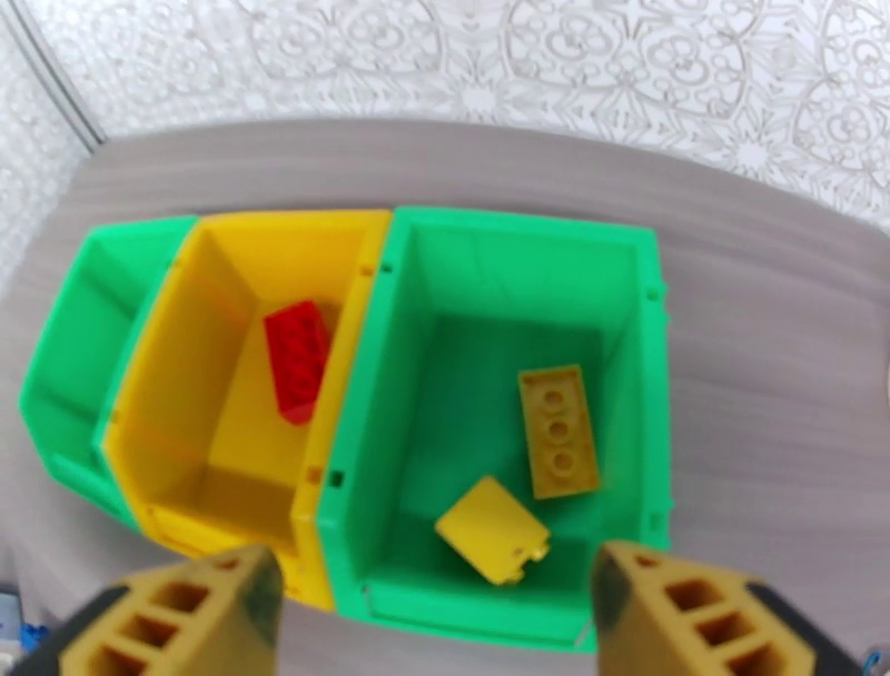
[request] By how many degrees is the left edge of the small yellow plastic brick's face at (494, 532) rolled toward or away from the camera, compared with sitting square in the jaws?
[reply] 5° away.
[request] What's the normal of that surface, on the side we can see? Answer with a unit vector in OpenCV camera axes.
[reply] x=-0.09, y=-0.44, z=-0.89
